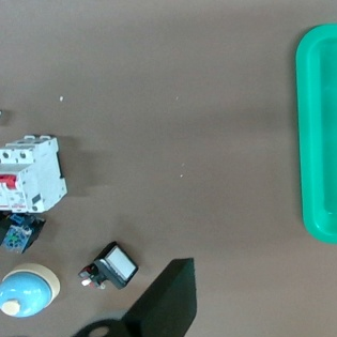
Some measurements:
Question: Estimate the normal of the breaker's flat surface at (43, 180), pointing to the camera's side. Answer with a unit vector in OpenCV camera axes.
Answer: [0.93, 0.04, -0.35]

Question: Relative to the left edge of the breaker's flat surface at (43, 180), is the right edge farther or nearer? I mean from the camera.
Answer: farther

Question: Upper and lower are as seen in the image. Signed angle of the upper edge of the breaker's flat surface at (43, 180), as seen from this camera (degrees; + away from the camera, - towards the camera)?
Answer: -6

